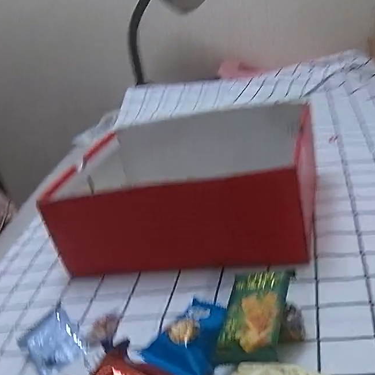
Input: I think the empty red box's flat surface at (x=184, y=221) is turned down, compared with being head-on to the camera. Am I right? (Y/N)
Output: Y
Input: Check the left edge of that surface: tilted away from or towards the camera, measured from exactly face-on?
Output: Away
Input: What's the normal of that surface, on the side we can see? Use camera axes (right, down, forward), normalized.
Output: x=-0.25, y=0.52, z=-0.82
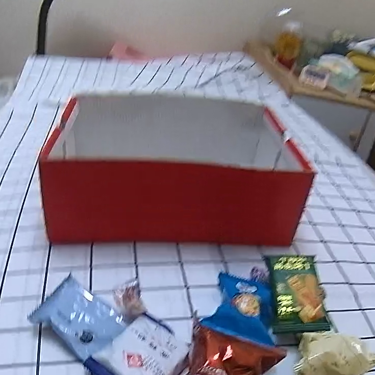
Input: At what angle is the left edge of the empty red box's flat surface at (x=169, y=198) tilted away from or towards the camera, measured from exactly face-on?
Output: 3° towards
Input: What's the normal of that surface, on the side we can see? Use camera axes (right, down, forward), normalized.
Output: x=0.07, y=0.58, z=-0.81
